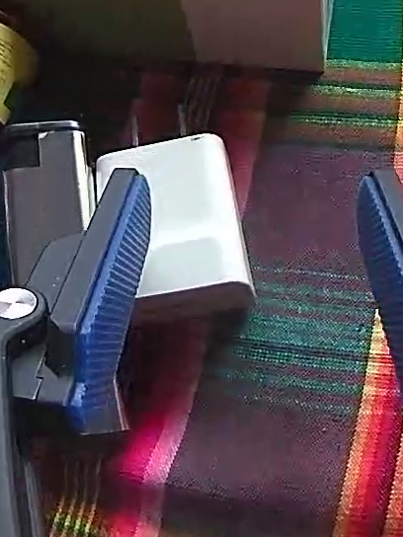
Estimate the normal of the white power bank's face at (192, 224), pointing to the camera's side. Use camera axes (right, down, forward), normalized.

[-0.09, -0.39, -0.92]

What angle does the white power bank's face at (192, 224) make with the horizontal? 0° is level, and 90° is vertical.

7 degrees

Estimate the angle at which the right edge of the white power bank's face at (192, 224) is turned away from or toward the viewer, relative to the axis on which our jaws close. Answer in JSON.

{"direction": "toward", "degrees": 2}

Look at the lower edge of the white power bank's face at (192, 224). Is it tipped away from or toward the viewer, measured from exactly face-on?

toward

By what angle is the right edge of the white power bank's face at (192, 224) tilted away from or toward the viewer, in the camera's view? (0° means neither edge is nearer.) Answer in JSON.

{"direction": "toward", "degrees": 7}

